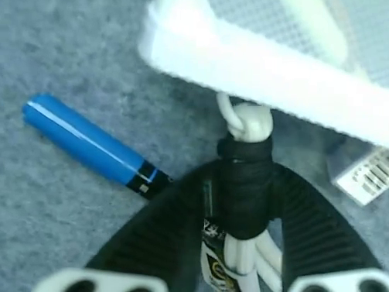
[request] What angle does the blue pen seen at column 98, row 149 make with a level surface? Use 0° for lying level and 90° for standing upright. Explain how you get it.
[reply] Ends: left column 28, row 101; right column 162, row 192
Axis, right to left (right, down, forward): (-0.78, -0.59, -0.21)
Up: (-0.19, 0.50, -0.85)
Result: 2 degrees.
